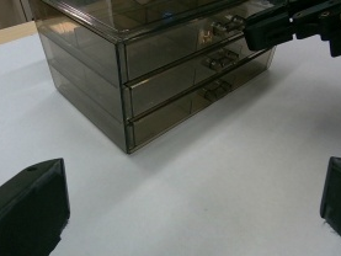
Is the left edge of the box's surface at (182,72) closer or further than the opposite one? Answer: Closer.
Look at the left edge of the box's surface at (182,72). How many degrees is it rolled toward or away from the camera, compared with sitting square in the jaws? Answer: Toward the camera by 45 degrees.
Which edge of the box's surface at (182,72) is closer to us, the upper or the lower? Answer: The upper edge.
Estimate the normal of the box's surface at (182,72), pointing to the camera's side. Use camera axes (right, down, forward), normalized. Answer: [0.70, 0.48, -0.53]
